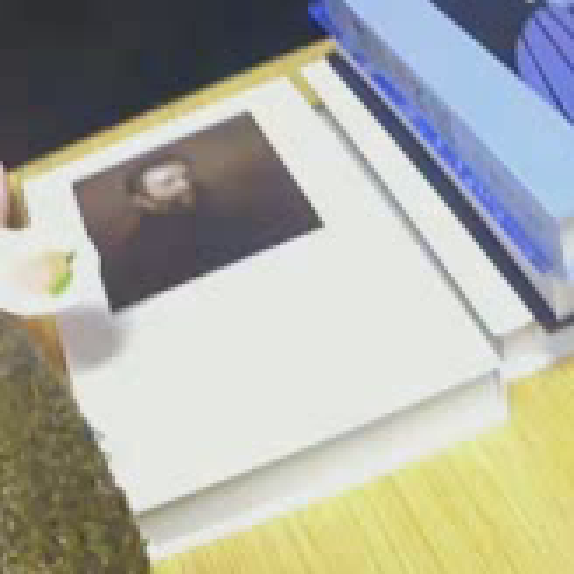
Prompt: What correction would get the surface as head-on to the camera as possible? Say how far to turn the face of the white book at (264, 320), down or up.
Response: Turn it down by 44 degrees

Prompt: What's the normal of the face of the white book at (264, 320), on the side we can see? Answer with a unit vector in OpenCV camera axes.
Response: (-0.25, -0.70, -0.67)

